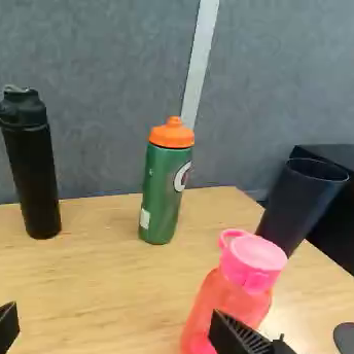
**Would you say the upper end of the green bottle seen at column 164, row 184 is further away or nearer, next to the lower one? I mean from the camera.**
nearer

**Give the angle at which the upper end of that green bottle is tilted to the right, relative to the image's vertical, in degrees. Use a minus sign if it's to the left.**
9

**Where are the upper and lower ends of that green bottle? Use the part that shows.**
column 175, row 116 and column 154, row 243

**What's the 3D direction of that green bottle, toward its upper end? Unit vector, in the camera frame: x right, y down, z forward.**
x=0.15, y=-0.93, z=-0.34

